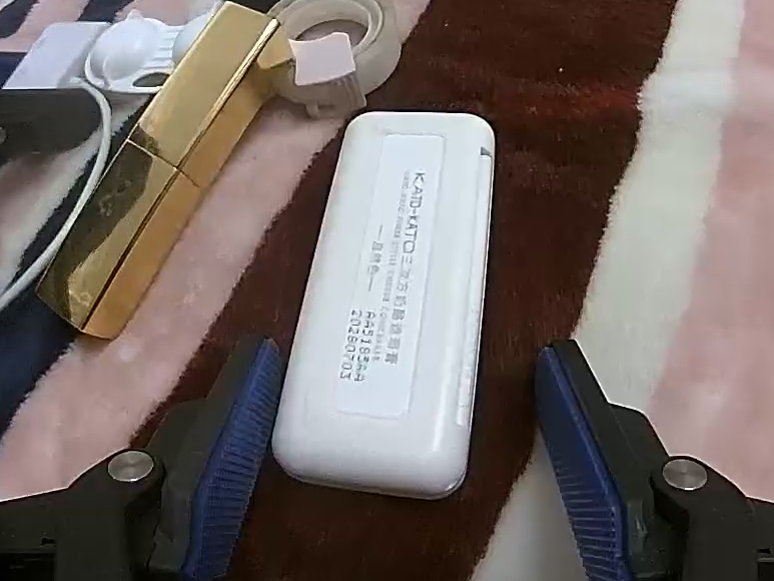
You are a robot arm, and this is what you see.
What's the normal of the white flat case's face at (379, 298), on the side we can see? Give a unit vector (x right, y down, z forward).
[-0.16, -0.43, -0.89]
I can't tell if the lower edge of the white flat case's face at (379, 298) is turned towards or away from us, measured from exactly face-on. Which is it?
Towards
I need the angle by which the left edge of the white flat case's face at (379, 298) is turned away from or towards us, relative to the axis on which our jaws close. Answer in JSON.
{"direction": "away", "degrees": 9}
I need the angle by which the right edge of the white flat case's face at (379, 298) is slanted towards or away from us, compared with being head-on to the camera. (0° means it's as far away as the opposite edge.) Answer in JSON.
{"direction": "towards", "degrees": 11}
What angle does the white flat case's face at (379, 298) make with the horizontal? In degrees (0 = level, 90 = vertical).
2°
